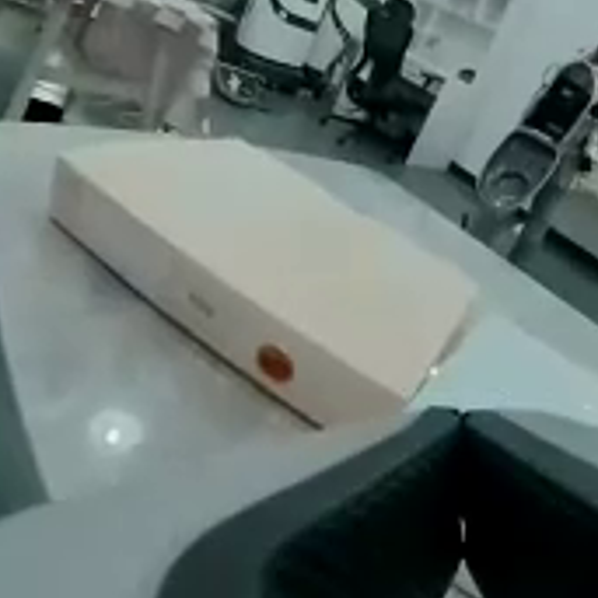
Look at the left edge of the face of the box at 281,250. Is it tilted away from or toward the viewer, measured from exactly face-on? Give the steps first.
Normal (right, down, forward): (0.34, -0.79, -0.52)
Result: Toward the viewer.
